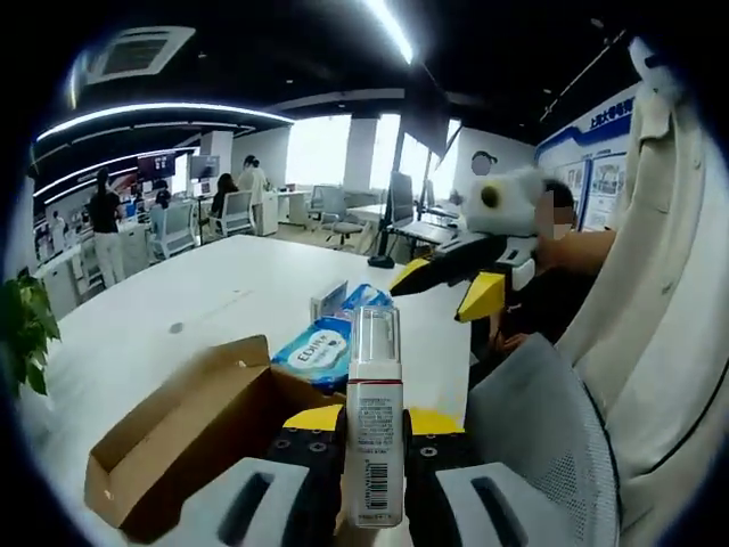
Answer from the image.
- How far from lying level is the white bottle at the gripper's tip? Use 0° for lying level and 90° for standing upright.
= 33 degrees
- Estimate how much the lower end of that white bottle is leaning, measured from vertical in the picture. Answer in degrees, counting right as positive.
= -1
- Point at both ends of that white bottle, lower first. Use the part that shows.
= (374, 527) and (377, 307)
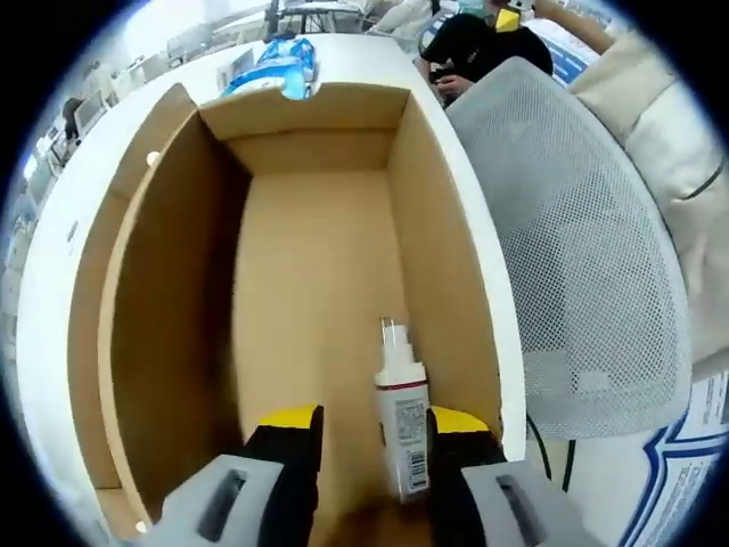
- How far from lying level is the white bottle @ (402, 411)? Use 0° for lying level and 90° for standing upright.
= 2 degrees
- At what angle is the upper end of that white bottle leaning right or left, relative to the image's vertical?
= 5 degrees left
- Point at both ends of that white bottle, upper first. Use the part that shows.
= (393, 318) and (409, 501)
